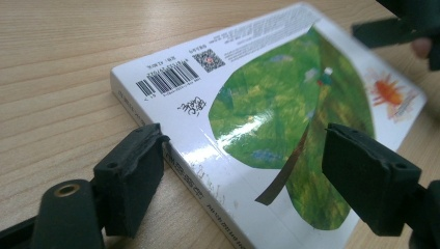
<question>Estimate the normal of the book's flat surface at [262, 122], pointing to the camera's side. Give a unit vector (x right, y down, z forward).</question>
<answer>(0.23, -0.47, -0.85)</answer>
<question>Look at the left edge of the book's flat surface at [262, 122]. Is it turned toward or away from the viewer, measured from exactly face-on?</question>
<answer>toward</answer>
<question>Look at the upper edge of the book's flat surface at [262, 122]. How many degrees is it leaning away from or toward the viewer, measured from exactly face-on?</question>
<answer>31° away</answer>
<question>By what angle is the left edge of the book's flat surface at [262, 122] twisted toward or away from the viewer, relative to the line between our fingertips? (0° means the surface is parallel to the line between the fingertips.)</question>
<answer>13° toward</answer>
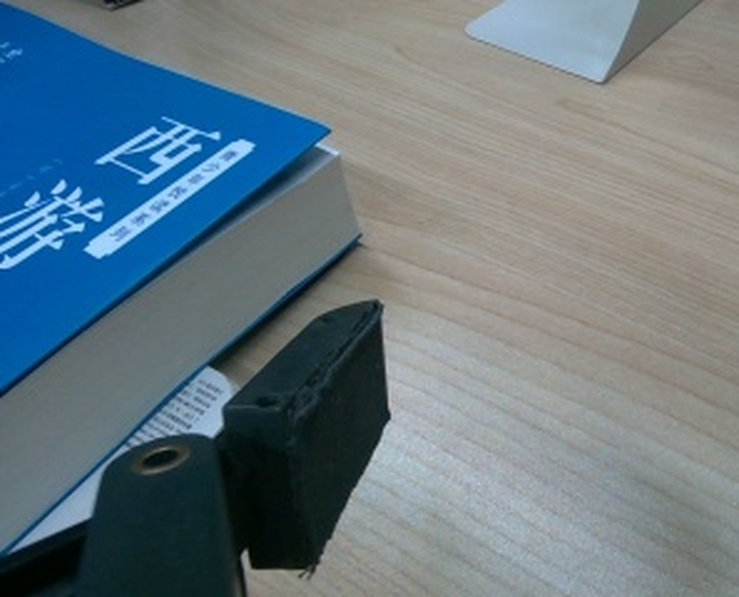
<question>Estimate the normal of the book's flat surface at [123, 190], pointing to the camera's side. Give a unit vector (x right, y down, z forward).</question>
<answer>(-0.26, -0.61, -0.75)</answer>
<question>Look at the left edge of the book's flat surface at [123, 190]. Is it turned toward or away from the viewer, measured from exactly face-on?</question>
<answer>away</answer>
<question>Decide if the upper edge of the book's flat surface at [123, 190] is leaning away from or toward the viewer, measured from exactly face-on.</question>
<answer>away</answer>
